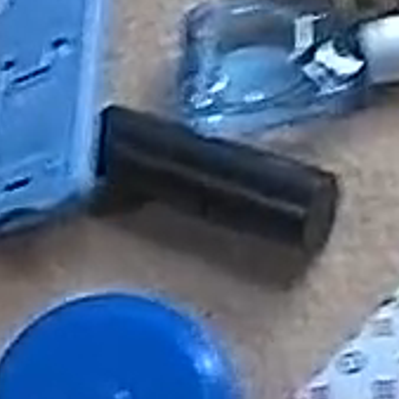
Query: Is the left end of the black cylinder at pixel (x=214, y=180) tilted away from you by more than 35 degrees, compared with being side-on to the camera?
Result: no
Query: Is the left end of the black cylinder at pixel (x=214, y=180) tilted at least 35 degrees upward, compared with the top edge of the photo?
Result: no
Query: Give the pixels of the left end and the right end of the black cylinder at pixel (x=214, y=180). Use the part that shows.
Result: (x=93, y=143) and (x=336, y=215)
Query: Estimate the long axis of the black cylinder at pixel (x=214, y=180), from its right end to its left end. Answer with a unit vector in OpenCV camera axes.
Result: [-0.86, -0.26, 0.43]
